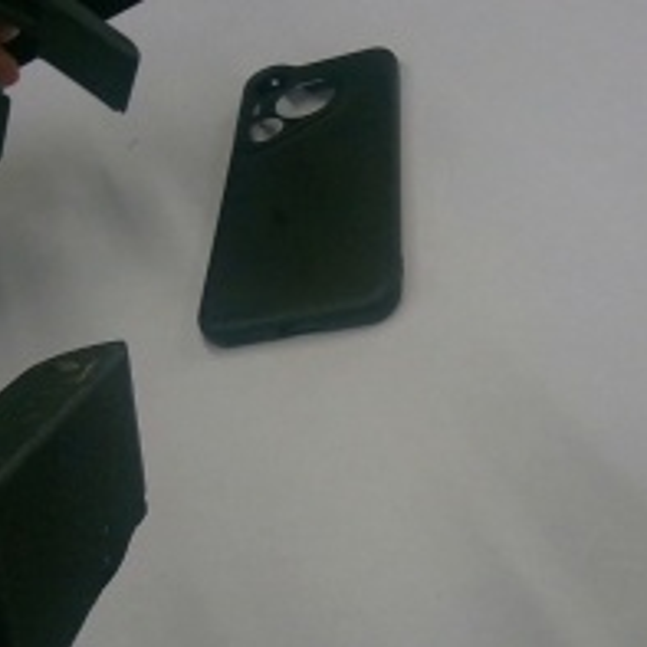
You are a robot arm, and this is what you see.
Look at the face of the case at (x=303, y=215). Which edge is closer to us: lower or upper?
The lower edge.

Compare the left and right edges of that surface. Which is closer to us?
The right edge.

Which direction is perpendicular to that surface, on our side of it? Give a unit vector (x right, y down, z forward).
[-0.31, -0.62, -0.72]

